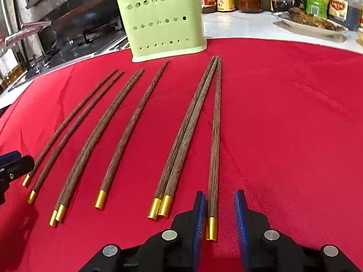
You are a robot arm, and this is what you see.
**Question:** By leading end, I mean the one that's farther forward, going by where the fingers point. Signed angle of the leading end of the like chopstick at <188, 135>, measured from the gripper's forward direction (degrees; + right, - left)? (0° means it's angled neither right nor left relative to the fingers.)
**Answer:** 10

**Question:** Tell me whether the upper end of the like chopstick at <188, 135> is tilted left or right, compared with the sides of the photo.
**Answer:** right

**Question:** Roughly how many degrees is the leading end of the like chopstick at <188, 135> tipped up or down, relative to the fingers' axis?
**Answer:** 36 deg up

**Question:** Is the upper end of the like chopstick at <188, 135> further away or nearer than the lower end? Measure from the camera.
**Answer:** further away

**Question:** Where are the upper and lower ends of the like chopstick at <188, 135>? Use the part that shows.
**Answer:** <218, 56> and <162, 216>

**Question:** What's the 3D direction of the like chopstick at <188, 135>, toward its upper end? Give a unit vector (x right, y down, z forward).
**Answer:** x=0.27, y=-0.72, z=0.64

